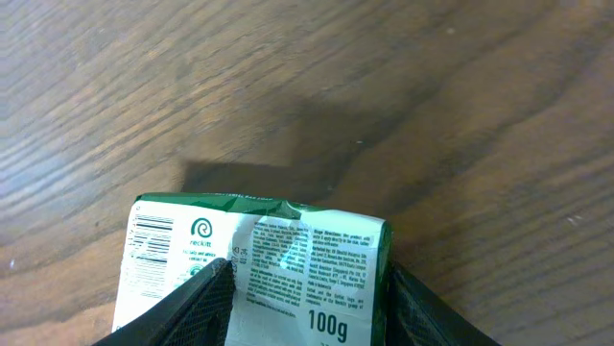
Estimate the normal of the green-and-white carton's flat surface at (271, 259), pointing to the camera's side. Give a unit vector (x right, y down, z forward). x=-0.32, y=-0.10, z=-0.94
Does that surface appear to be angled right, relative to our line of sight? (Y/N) N
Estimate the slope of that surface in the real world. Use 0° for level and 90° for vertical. 4 deg
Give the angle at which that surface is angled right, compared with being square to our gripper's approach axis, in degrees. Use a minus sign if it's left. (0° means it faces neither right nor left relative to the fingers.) -22
